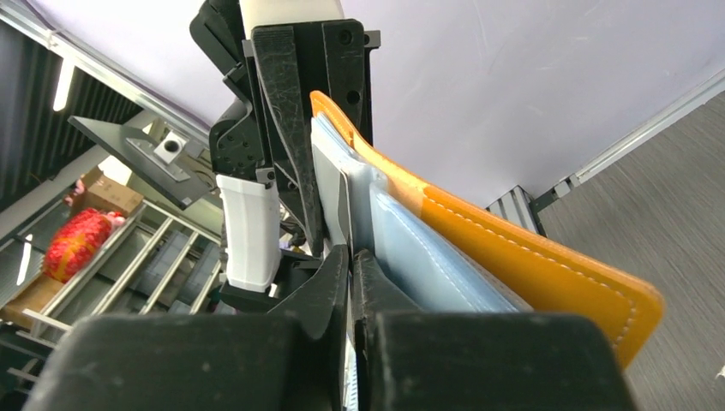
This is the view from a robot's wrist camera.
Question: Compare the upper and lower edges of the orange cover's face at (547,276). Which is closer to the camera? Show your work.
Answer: Normal (right, down, forward): x=-0.76, y=0.23, z=-0.60
Result: Upper.

